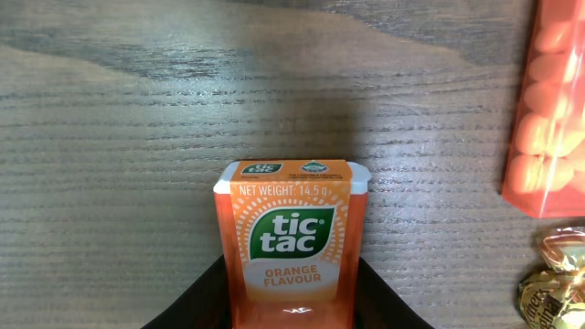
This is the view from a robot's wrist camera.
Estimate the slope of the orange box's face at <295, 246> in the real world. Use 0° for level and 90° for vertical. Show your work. Normal (right, down, forward): [0.04, 0.21, -0.98]
Up: [0.03, 0.31, -0.95]
Result: 5 degrees
